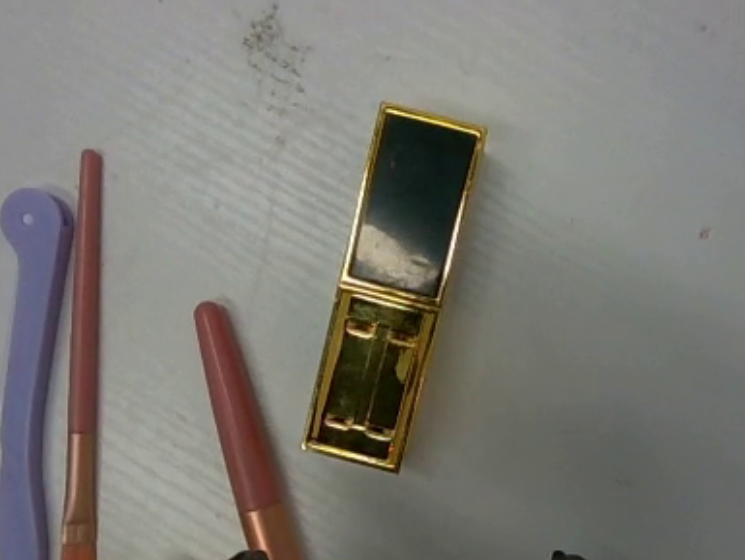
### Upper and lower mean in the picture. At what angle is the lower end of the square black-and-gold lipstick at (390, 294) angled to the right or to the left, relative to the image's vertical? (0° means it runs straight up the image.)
15 degrees left

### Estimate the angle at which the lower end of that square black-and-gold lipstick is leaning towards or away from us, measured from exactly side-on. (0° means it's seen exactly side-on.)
1 degree away

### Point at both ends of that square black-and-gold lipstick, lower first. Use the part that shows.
(346, 459) and (438, 114)

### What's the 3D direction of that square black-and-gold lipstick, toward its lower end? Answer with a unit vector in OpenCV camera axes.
[-0.26, 0.97, 0.01]

